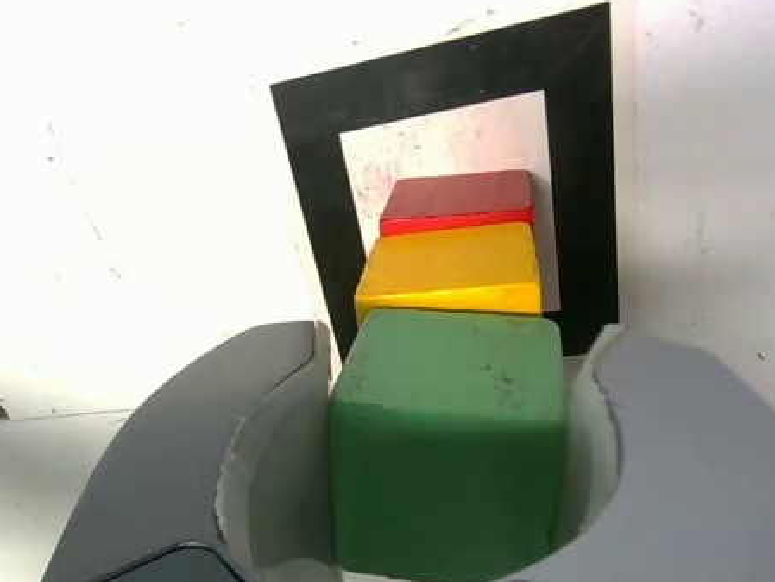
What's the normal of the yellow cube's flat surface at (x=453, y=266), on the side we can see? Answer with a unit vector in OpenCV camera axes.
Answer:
(-0.14, -0.89, -0.43)
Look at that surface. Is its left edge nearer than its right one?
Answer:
No
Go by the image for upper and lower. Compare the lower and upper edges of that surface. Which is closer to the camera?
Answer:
The lower edge
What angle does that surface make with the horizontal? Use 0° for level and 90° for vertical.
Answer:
87 deg
